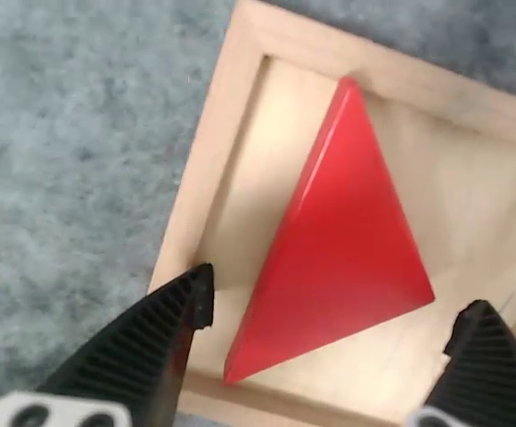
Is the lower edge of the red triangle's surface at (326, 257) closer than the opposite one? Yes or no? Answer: No
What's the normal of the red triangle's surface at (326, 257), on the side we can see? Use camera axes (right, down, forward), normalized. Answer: x=0.04, y=0.37, z=-0.93
